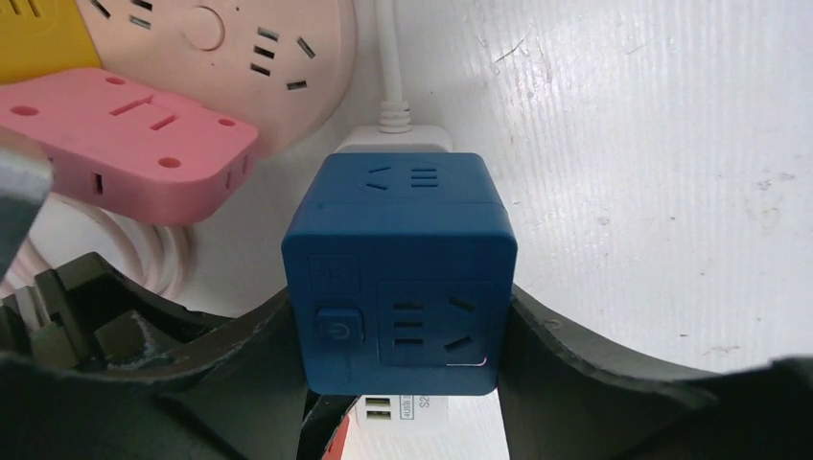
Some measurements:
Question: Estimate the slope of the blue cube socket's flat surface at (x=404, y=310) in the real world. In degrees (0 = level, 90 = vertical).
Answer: 5 deg.

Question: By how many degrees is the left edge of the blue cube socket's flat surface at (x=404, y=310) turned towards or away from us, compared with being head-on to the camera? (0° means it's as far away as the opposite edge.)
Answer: Away by 1 deg.

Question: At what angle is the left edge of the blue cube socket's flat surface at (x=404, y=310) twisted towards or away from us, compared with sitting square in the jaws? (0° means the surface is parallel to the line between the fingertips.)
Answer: Away by 1 deg.

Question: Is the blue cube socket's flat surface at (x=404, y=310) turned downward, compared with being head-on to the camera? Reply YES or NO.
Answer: YES

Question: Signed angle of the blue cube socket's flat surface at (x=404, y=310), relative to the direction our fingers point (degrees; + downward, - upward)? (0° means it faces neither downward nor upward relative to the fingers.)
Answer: -24

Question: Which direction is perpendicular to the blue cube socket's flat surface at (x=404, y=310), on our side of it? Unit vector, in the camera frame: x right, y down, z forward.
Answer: (-0.01, 0.45, -0.89)

